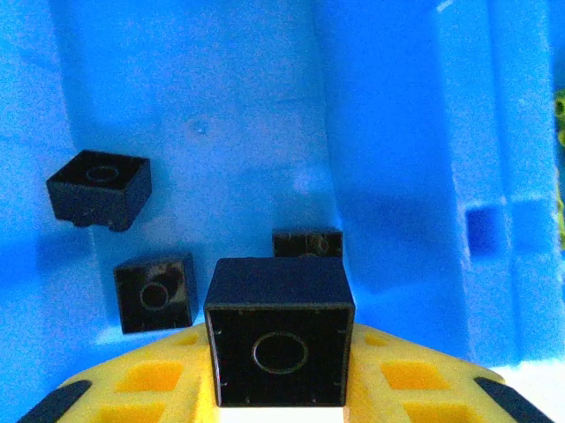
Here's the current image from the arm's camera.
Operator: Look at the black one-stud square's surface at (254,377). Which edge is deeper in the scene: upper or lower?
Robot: Lower.
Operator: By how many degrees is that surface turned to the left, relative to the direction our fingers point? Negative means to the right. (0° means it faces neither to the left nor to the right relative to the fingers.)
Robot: 1
